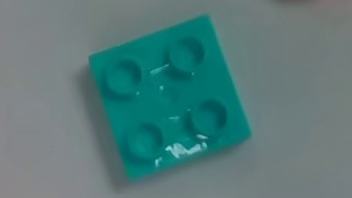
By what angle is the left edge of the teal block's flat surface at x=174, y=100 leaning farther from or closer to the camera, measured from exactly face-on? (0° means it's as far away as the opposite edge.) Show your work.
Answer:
Normal (right, down, forward): (-0.04, 0.00, -1.00)
Result: Farther from the camera by 3 degrees
